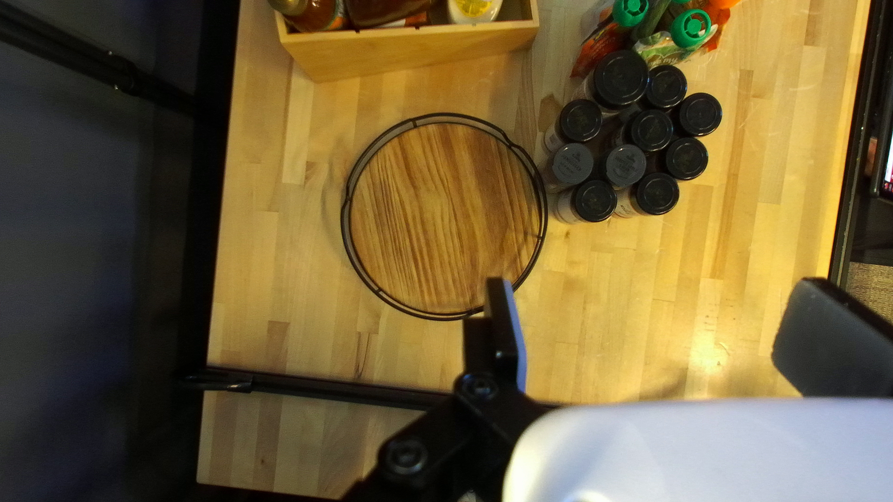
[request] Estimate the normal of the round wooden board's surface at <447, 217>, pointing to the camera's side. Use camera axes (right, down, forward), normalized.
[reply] (-0.02, 0.03, -1.00)
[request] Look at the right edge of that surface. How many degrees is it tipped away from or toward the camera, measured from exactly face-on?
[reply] 1 degree toward
